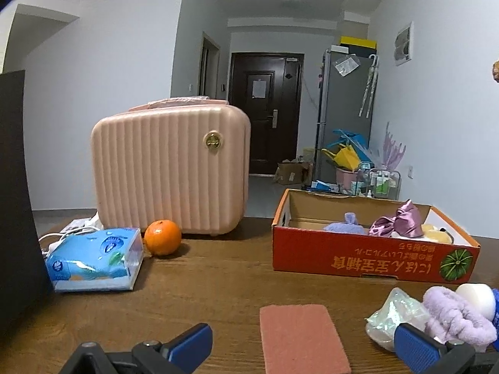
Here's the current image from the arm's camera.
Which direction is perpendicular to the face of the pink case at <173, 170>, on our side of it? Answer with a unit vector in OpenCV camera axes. [-0.10, 0.22, -0.97]
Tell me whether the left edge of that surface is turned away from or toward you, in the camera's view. away
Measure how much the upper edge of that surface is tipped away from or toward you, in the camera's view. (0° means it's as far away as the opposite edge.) toward by 10°
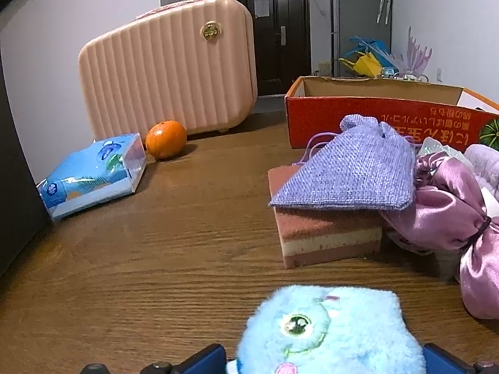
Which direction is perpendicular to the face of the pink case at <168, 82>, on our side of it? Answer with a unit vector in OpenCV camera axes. [-0.10, 0.47, -0.88]
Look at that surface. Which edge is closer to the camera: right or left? right
